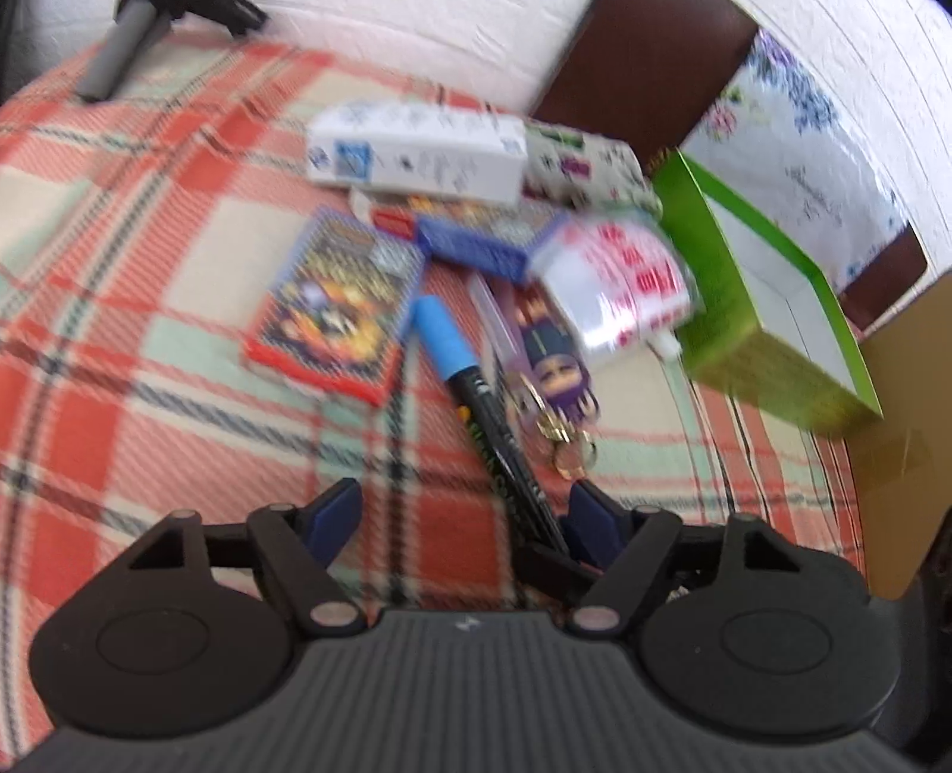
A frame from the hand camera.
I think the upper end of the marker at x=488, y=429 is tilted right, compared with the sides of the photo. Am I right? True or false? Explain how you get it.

Ends: upper x=420, y=297; lower x=555, y=560
Result: False.

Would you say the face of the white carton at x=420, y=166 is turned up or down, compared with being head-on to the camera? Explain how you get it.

Normal (right, down, forward): [-0.06, 0.71, -0.70]
Result: Down.

